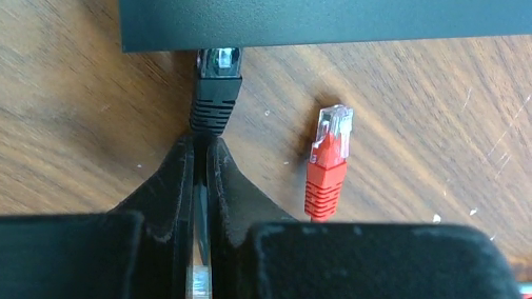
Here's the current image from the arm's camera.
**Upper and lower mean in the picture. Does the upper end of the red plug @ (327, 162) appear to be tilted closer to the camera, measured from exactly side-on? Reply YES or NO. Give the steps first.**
Ends: upper (336, 104); lower (317, 222)
Axis, lower to upper (right, down, forward): (0.11, -0.91, -0.39)
Result: YES

